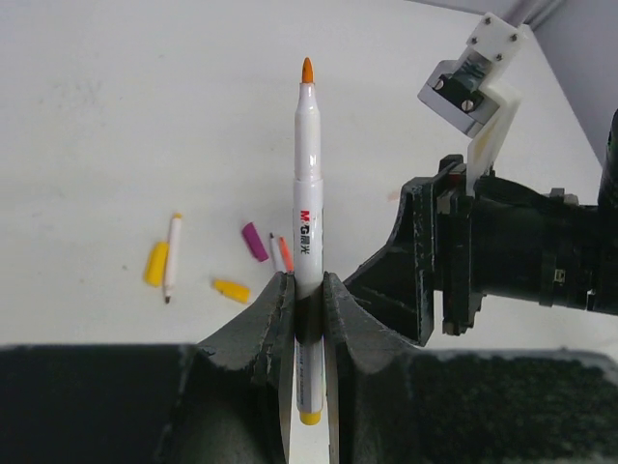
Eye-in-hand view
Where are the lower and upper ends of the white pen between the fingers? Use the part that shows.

308,424 and 308,58

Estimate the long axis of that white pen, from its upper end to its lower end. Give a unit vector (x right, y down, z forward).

(0.00, 0.98, 0.21)

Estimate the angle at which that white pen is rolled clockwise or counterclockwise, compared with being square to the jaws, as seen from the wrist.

0°

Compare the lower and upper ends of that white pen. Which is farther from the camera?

Lower

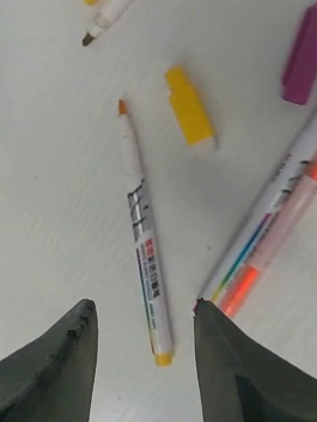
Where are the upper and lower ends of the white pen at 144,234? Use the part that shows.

122,99 and 166,366

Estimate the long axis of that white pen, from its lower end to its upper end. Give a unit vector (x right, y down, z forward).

(-0.16, -0.99, -0.07)

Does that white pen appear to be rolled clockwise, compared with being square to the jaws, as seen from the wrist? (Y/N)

N

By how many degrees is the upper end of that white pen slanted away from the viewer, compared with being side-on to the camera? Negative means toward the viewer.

-7

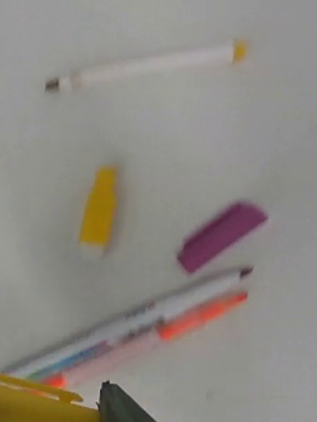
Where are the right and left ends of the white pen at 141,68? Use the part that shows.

246,49 and 45,85

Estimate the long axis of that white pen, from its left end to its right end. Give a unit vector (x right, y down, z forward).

(0.97, -0.14, 0.19)

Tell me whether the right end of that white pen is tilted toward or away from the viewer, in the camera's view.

Away

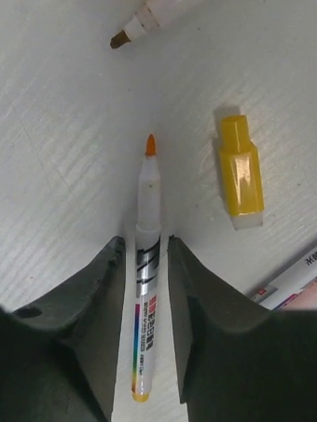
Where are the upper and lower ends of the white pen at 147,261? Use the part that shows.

152,135 and 141,401

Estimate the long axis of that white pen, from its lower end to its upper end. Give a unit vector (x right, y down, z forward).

(0.05, -0.91, -0.40)

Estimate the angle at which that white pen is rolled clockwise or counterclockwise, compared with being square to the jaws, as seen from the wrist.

CW by 2°

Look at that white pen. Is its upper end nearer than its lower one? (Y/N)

Y

